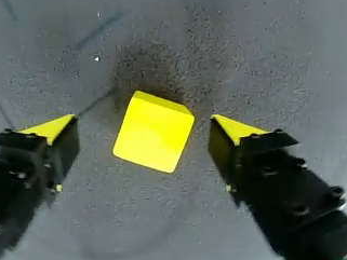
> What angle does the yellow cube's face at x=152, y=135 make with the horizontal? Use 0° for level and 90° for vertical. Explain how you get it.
Normal (right, down, forward): [0.07, 0.28, -0.96]
Up: [0.10, 0.27, -0.96]
Result: 2°
